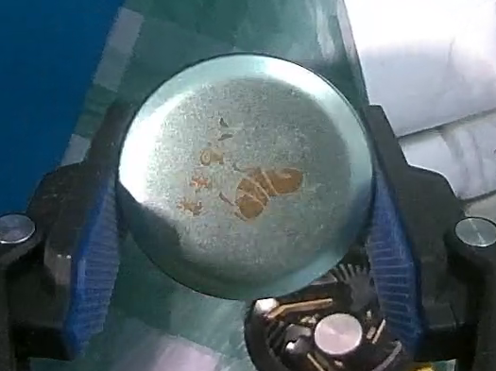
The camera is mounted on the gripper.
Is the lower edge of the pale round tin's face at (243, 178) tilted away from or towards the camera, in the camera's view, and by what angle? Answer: 3° away
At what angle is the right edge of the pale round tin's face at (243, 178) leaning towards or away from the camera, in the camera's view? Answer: 1° towards
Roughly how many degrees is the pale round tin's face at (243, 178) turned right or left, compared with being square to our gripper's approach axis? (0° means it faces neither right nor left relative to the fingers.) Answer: 1° left
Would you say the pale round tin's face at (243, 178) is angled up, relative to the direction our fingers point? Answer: Yes
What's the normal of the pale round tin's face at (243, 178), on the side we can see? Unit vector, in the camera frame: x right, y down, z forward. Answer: [-0.01, 0.06, -1.00]
